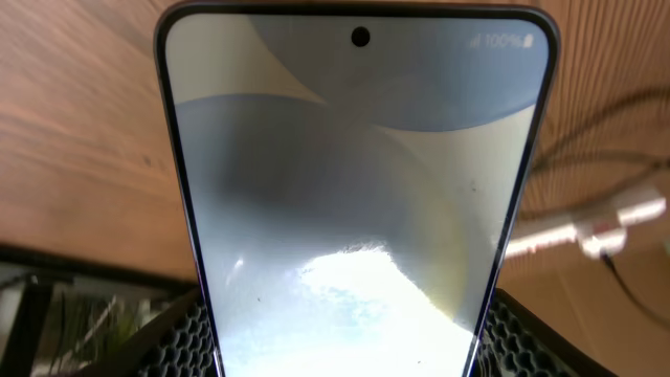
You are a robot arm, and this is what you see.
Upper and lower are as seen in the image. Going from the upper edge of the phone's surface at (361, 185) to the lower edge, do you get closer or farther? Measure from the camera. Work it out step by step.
Normal (right, down, forward): x=0.00, y=0.40, z=-0.92
Result: Farther.
